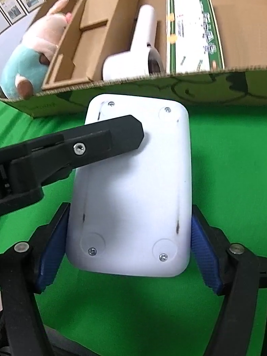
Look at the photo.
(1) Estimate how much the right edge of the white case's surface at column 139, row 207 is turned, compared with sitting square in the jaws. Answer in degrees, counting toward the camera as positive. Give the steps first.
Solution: Normal (right, down, forward): x=-0.01, y=-0.27, z=-0.96
Line between the fingertips: x=1.00, y=0.00, z=0.03
Result: 2
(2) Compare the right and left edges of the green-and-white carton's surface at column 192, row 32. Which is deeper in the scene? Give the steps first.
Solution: Normal (right, down, forward): x=-0.39, y=-0.13, z=-0.91
Result: Left
